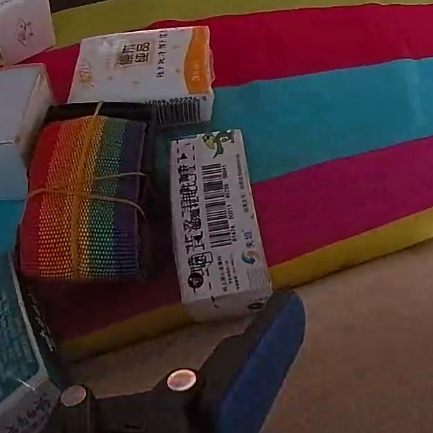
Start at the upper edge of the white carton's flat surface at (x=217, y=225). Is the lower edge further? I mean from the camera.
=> No.
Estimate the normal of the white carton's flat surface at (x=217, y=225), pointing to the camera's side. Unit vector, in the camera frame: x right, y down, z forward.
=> x=-0.10, y=-0.53, z=-0.84
